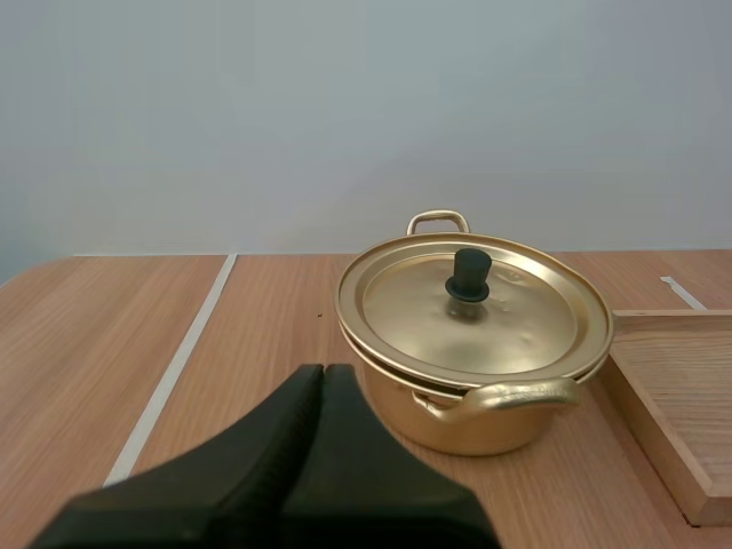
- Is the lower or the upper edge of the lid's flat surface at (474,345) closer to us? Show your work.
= Normal (right, down, forward): x=0.00, y=-0.86, z=-0.51
Result: the lower edge
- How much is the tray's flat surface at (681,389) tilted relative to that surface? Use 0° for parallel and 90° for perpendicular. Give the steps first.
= Normal (right, down, forward): x=-0.02, y=-0.86, z=-0.51
Other normal: x=0.00, y=-0.86, z=-0.51
Result: 1°
